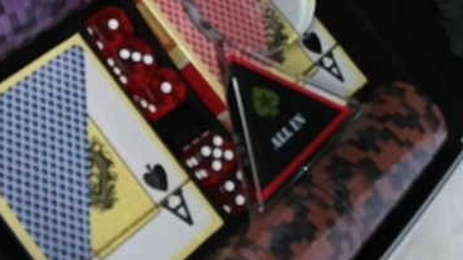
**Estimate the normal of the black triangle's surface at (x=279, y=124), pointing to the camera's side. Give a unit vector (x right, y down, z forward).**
x=0.40, y=-0.25, z=-0.88

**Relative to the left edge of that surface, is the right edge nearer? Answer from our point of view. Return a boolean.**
false

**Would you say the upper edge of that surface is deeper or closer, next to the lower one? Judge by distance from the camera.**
deeper

